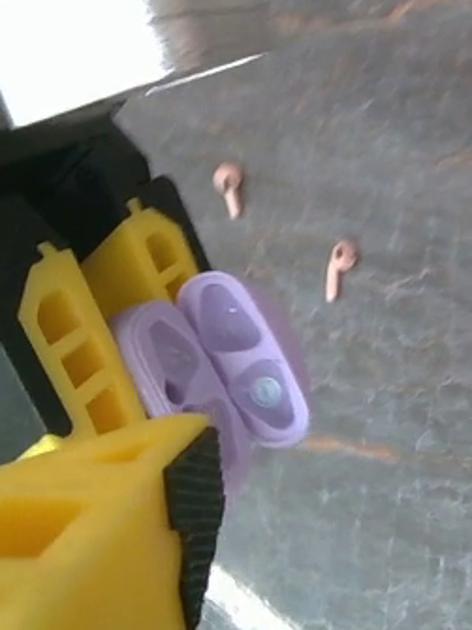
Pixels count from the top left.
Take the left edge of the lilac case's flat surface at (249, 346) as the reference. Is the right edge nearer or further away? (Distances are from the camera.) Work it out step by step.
Normal (right, down, forward): [-0.17, 0.22, -0.96]
Result: Nearer.

